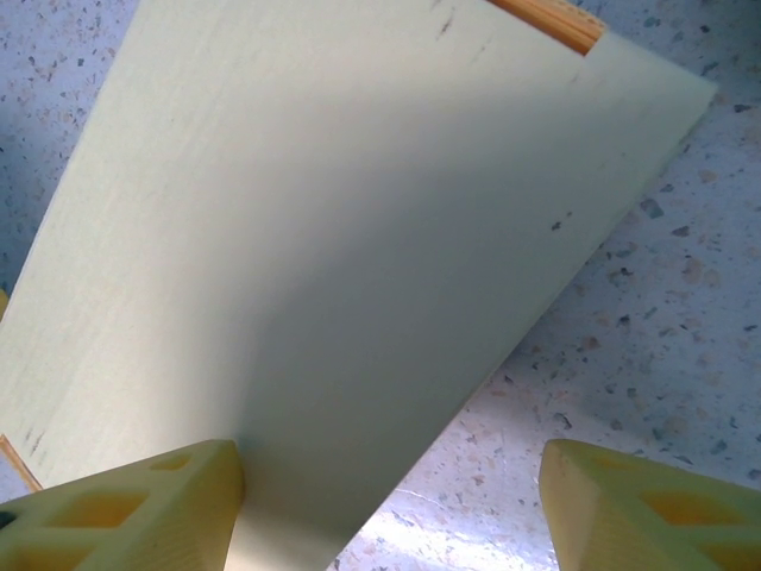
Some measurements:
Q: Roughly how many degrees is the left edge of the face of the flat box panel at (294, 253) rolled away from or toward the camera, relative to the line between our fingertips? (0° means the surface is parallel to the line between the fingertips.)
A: away from the camera by 18 degrees
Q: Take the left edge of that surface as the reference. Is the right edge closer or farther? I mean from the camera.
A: closer
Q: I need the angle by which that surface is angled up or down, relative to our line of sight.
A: down by 2 degrees
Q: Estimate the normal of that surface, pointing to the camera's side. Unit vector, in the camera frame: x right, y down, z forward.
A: [-0.33, 0.09, -0.94]
